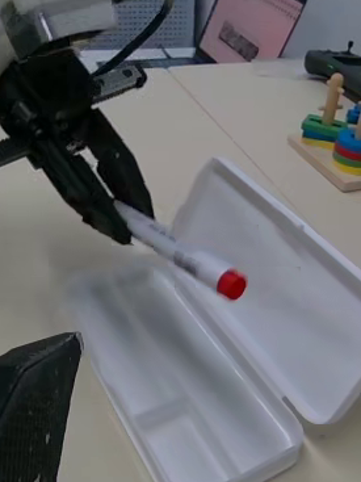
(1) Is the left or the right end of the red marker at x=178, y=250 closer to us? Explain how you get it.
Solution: Ends: right x=243, y=292; left x=111, y=208
Axis, left to right (right, down, forward): (0.67, 0.41, -0.62)
Result: right
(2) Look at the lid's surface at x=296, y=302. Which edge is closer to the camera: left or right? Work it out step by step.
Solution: Normal (right, down, forward): (-0.77, -0.11, -0.63)
Result: right
